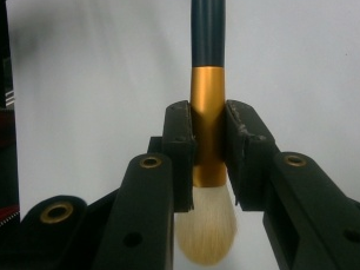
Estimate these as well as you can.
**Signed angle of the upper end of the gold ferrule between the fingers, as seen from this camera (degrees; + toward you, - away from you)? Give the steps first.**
Ends: upper (207, 66); lower (210, 186)
Axis, lower to upper (right, down, forward): [-0.05, -0.97, -0.25]
Result: 14

